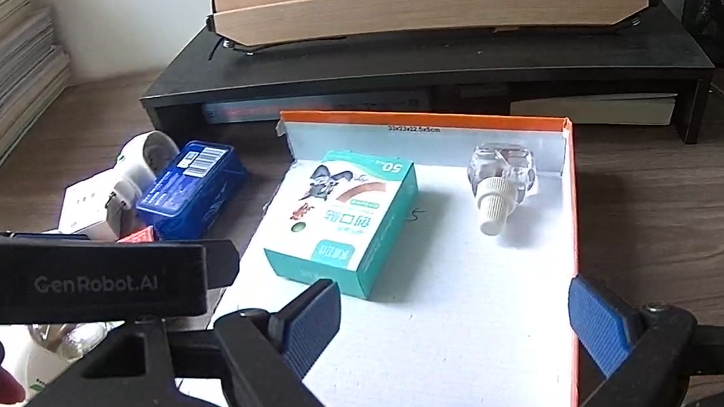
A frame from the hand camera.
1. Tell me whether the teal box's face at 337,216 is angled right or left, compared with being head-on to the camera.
Left.
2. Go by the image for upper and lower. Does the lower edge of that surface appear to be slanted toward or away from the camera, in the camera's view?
Toward.
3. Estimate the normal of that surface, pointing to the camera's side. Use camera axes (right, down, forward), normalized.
x=-0.21, y=-0.69, z=-0.69
